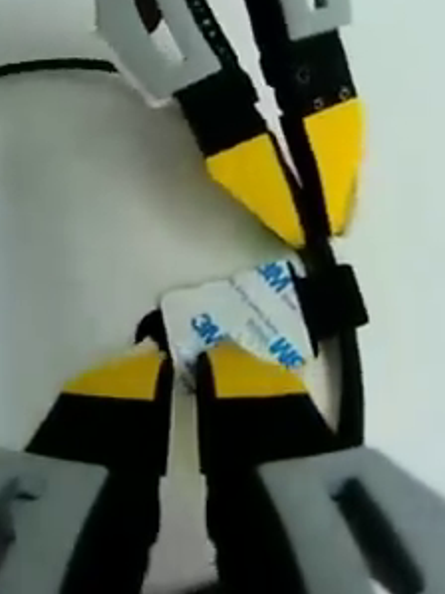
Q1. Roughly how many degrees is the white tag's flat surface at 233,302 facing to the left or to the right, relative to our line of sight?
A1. 7° left

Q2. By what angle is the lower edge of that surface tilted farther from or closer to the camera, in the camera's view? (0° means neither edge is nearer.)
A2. 6° closer

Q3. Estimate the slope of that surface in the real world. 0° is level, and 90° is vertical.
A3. 15°

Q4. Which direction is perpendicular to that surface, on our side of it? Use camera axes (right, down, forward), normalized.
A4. x=-0.15, y=-0.12, z=-0.98

